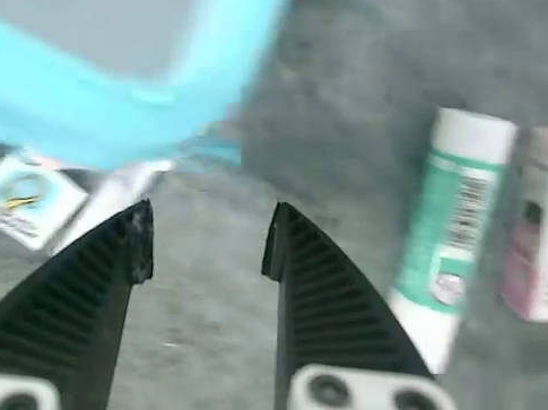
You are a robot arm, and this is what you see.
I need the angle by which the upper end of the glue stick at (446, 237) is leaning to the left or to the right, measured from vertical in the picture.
right by 14 deg
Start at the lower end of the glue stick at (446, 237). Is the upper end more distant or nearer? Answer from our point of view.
nearer
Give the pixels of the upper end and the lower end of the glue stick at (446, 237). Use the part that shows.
(478, 112) and (414, 366)
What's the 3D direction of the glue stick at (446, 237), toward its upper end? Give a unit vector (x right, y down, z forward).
x=0.18, y=-0.94, z=-0.28
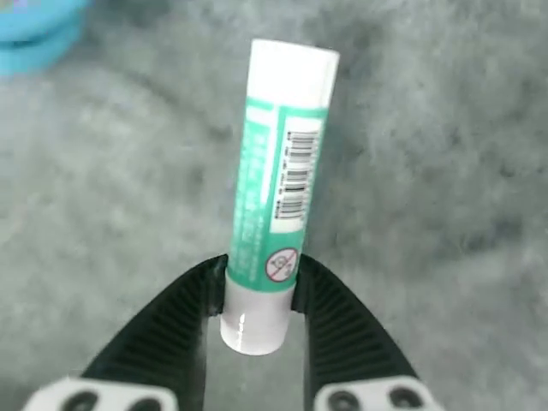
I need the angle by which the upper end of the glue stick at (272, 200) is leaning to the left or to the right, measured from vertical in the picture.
right by 9 deg
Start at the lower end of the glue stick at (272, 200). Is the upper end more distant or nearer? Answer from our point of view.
nearer
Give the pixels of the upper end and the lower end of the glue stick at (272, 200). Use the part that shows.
(297, 44) and (248, 354)
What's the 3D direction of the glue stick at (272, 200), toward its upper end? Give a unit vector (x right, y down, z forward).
x=0.14, y=-0.91, z=-0.40
